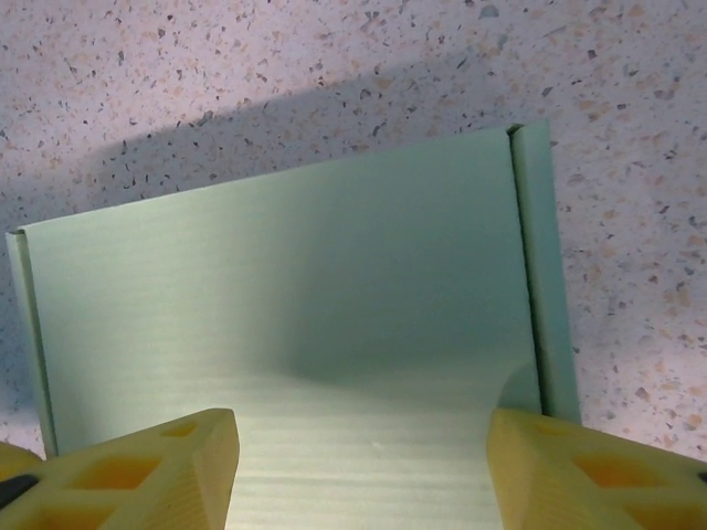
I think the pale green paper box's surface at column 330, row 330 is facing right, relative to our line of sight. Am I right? no
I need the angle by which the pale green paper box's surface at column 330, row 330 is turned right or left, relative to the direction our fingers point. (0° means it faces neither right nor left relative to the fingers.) left by 16 deg
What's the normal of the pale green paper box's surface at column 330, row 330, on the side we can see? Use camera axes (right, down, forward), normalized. x=-0.27, y=0.03, z=-0.96
